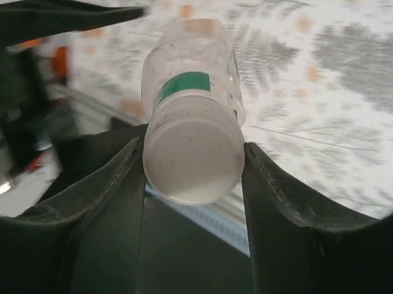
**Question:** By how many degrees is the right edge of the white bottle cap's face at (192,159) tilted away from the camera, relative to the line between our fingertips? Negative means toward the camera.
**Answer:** -1

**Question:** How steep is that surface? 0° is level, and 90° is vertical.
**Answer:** 40°

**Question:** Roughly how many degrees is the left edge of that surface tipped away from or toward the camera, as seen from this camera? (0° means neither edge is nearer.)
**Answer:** away by 2°

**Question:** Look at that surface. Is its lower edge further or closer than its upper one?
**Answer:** further

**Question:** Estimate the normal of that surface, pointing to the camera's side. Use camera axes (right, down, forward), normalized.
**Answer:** (-0.02, 0.40, -0.92)

